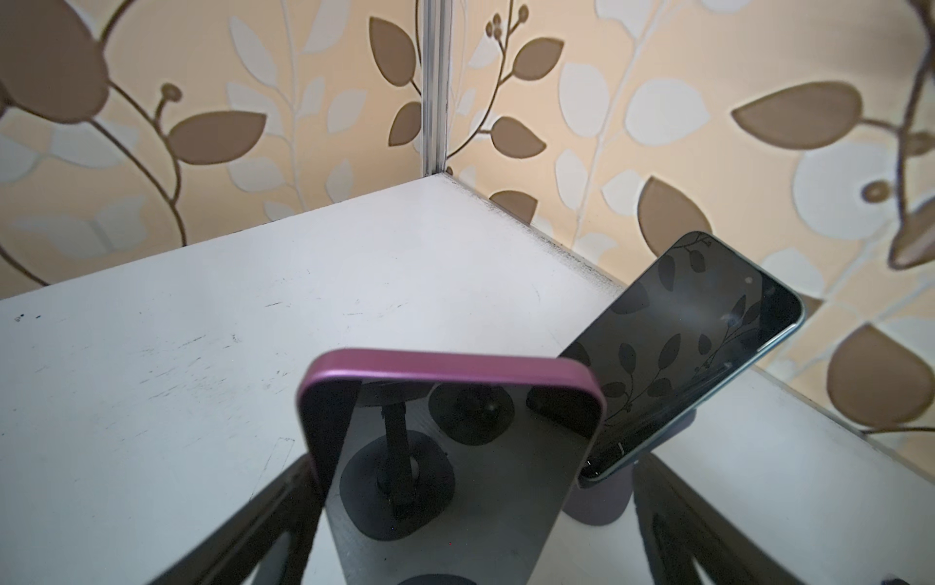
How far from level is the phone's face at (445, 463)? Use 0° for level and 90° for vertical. 81 degrees
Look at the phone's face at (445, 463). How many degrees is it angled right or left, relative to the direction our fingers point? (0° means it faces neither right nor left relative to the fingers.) 1 degree right
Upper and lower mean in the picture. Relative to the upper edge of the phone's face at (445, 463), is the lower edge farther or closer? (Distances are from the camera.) farther
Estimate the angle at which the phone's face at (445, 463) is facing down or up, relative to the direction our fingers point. 5 degrees down
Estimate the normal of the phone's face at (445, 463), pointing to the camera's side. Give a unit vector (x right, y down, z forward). [0.00, 0.54, -0.84]
